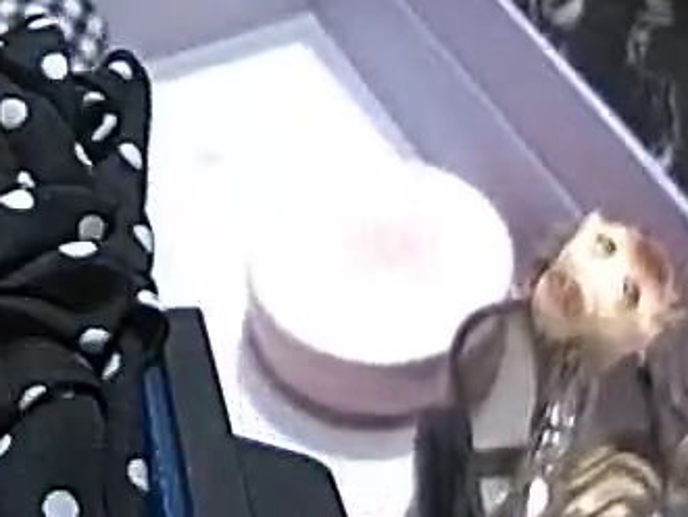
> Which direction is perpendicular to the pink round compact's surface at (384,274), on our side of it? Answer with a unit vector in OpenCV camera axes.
(-0.02, -0.63, -0.78)
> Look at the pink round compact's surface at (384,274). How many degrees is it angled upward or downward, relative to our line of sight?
38° upward
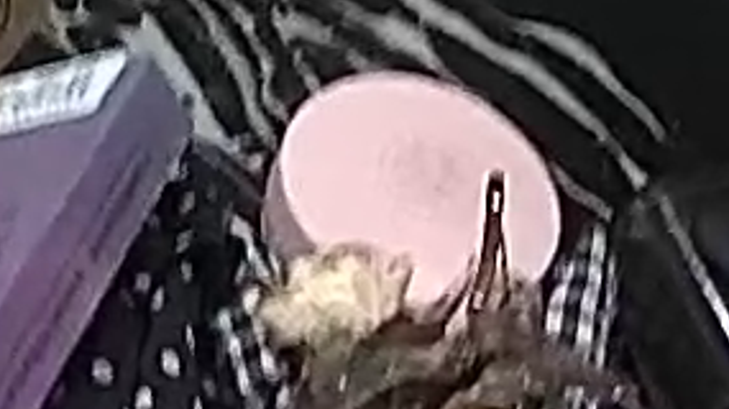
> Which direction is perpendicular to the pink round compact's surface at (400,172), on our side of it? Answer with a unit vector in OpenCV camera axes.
(0.28, -0.63, -0.73)
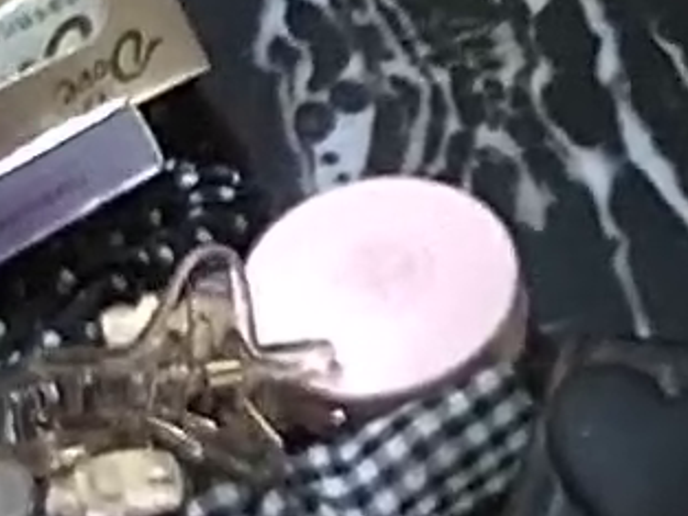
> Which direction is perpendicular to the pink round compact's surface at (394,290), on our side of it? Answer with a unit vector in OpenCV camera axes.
(-0.17, -0.65, -0.74)
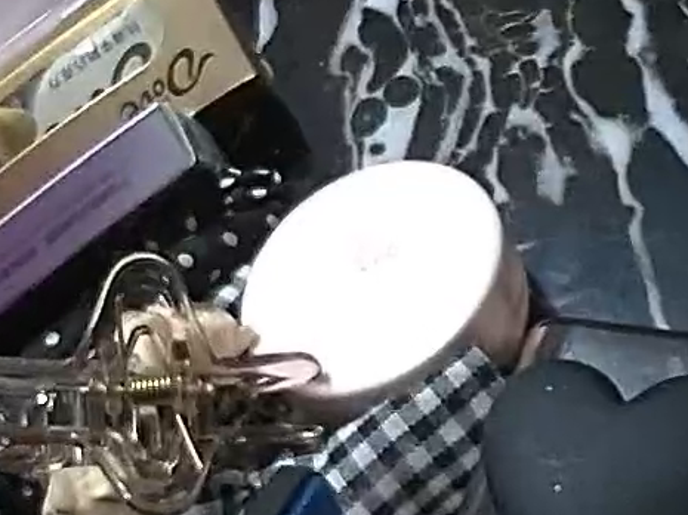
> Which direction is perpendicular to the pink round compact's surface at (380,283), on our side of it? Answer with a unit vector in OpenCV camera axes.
(-0.42, -0.60, -0.68)
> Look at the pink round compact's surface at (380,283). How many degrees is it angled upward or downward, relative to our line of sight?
39° upward
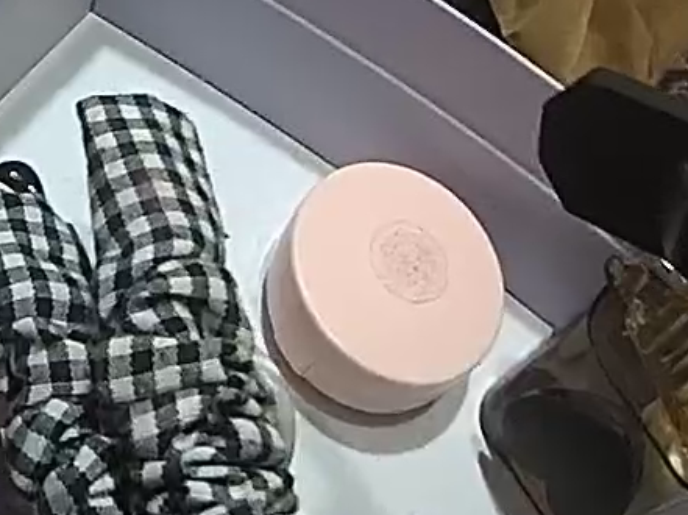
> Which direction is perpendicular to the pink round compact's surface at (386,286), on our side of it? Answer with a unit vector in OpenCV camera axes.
(0.37, -0.44, -0.82)
